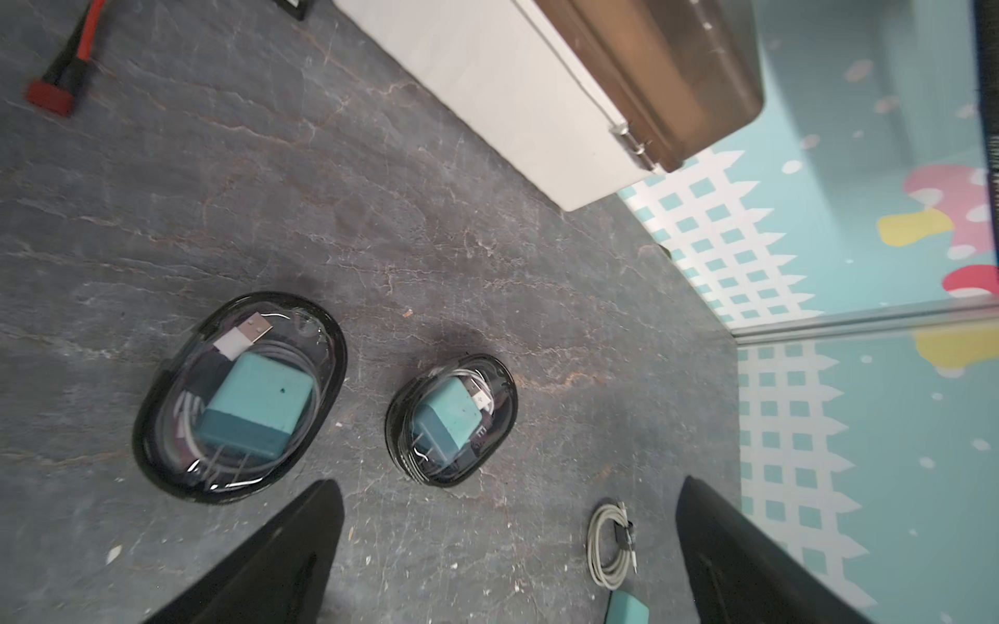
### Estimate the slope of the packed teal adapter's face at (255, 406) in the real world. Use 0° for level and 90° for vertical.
6°

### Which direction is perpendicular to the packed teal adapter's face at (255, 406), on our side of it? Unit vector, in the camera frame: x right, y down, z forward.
x=0.56, y=-0.25, z=-0.79

